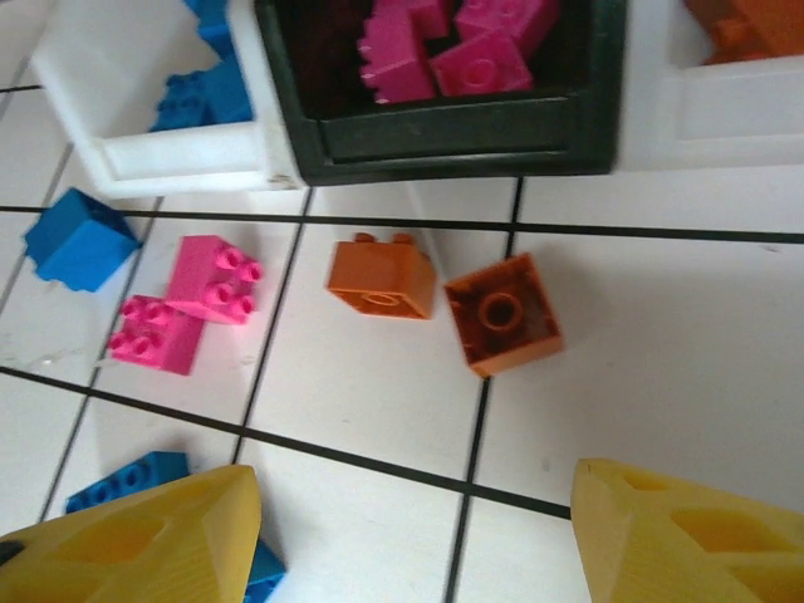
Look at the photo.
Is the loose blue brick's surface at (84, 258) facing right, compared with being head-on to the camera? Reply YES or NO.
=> YES
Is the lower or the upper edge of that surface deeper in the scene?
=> the lower edge
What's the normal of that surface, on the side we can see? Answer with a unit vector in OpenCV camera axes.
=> x=0.62, y=0.62, z=-0.47
